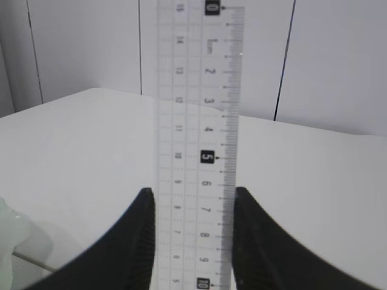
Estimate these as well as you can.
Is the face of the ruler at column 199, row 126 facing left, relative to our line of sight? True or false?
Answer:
True.
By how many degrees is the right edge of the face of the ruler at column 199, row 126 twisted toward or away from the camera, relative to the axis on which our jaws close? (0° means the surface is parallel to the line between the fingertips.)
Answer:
Toward by 11°.
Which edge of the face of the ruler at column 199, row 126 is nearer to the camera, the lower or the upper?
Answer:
Upper.
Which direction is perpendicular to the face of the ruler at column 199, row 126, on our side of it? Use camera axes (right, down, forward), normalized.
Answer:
x=-0.17, y=0.20, z=-0.97
